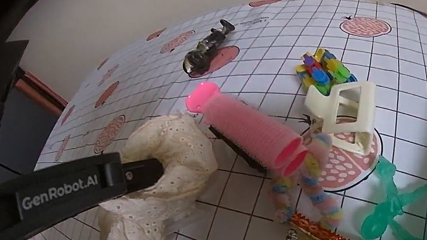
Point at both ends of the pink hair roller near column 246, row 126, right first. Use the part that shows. column 300, row 165 and column 190, row 91
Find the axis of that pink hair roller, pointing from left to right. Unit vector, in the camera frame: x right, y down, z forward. [0.44, 0.34, -0.83]
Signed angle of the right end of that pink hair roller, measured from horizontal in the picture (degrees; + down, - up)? 34
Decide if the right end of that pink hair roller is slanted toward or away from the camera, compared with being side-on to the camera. toward
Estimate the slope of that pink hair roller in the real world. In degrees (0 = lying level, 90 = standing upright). 5°
